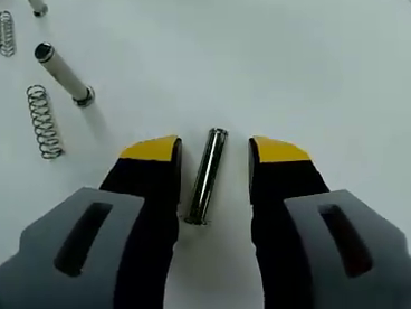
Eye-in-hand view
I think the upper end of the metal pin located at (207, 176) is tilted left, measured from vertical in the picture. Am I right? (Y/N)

N

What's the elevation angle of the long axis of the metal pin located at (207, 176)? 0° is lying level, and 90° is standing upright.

2°

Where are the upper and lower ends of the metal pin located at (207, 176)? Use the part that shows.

(218, 127) and (194, 224)

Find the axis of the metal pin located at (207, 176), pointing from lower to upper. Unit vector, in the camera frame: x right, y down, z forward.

(0.23, -0.96, 0.14)

